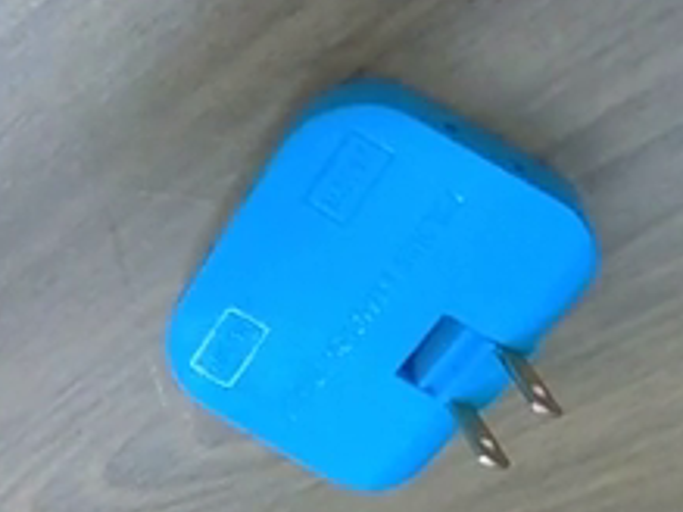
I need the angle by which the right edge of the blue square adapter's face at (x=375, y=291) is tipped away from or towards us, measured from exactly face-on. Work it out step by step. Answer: Normal (right, down, forward): x=-0.07, y=0.36, z=-0.93
Result: towards us by 3°
